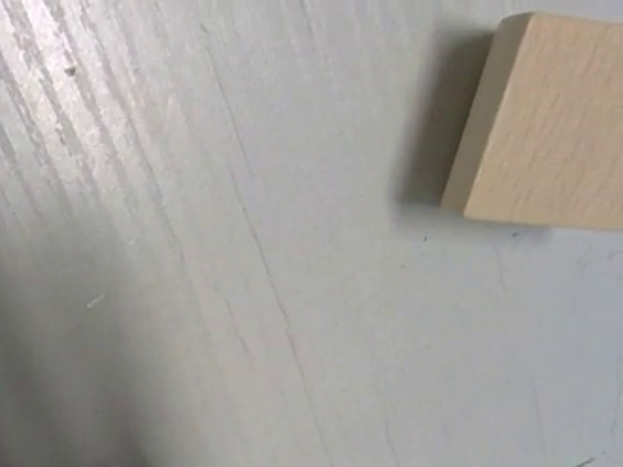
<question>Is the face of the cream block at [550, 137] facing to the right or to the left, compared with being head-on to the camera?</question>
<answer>right</answer>
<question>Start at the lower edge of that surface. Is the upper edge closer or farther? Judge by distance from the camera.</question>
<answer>closer</answer>
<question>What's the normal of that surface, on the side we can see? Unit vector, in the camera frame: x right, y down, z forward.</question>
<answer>x=0.47, y=0.18, z=-0.87</answer>
